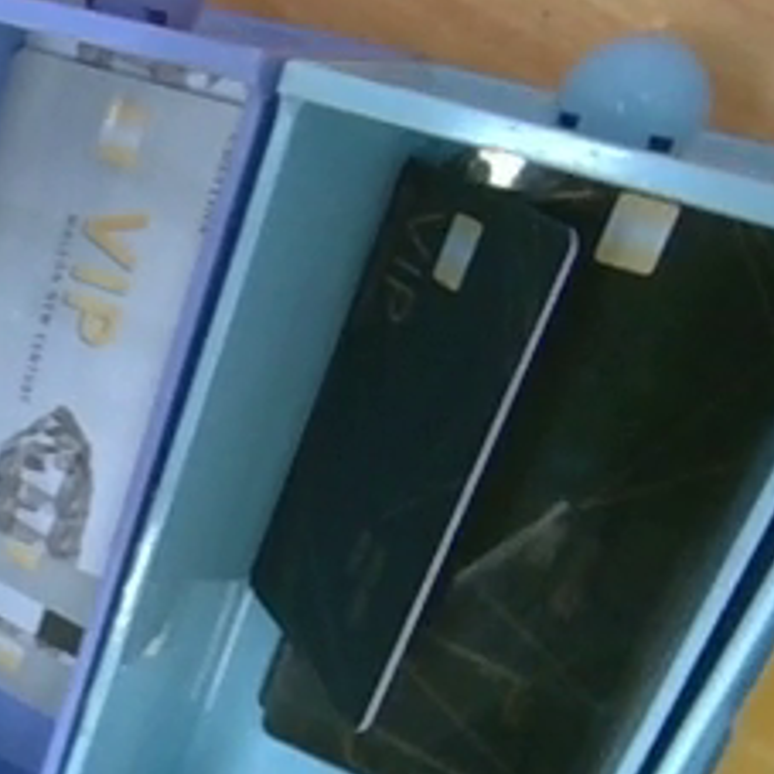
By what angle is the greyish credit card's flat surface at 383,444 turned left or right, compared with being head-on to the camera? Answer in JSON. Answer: {"direction": "left", "degrees": 55}
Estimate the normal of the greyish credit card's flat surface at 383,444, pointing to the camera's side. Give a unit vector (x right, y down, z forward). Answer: (-0.82, -0.16, -0.56)
